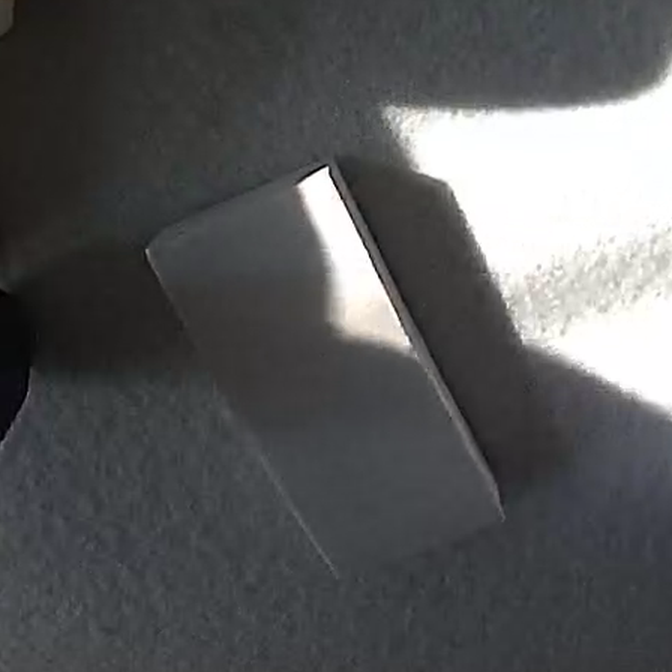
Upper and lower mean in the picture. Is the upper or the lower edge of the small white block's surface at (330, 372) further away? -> the lower edge
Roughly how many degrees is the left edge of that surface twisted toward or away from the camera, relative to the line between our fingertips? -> away from the camera by 2 degrees
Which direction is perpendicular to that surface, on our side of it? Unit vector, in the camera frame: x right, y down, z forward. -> (-0.11, 0.43, -0.90)
